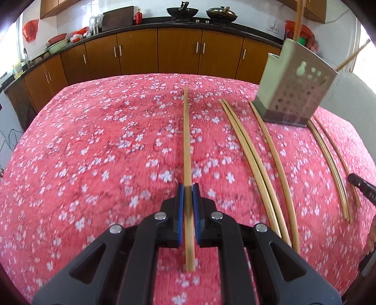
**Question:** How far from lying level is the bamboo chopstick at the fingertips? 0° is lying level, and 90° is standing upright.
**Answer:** 1 degree.

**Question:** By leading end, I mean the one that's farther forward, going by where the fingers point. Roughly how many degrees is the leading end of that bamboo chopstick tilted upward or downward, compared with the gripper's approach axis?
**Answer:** Up by 36 degrees.

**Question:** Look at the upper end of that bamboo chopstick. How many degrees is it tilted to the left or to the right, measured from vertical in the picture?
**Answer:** Left by 2 degrees.

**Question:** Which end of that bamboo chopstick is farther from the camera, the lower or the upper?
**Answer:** Upper.

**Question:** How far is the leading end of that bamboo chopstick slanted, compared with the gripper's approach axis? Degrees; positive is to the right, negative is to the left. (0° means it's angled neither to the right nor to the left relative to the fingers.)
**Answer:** -1

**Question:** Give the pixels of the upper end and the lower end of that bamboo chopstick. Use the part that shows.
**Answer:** x=185, y=85 and x=190, y=271

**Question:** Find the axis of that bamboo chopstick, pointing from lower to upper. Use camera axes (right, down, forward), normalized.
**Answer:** (-0.02, -0.77, 0.63)

